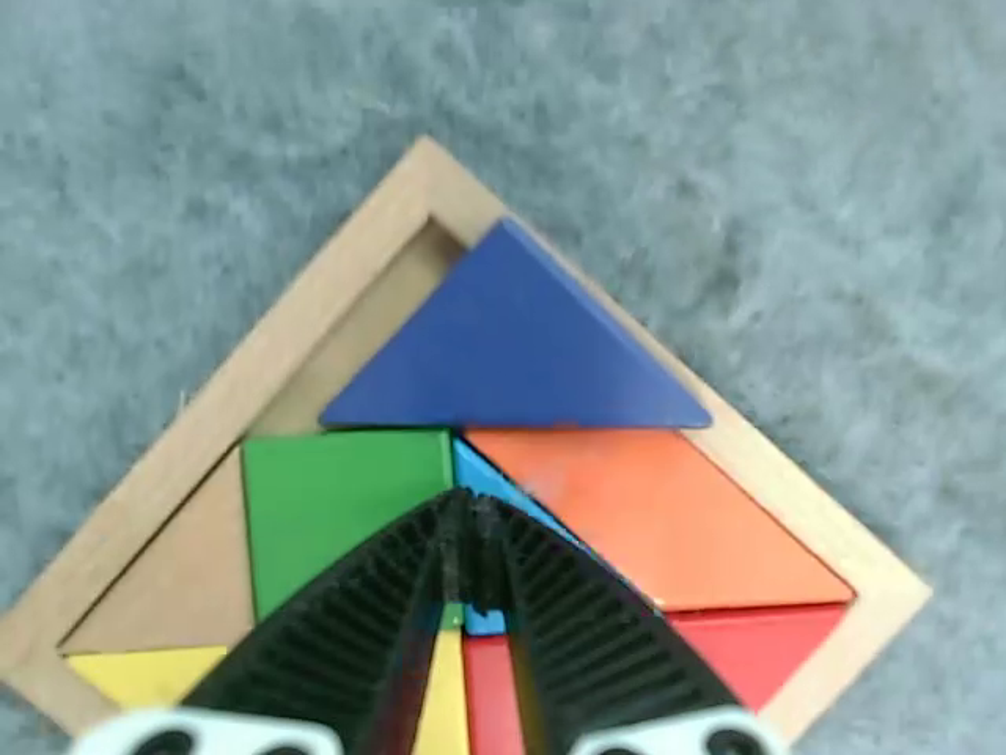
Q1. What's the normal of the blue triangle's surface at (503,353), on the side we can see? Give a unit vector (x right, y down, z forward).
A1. (-0.03, 0.03, -1.00)

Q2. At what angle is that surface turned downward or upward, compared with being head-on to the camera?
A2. 0°.

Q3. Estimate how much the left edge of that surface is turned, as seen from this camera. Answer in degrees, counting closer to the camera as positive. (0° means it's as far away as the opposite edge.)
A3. -1

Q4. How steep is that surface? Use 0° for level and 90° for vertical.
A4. 3°.

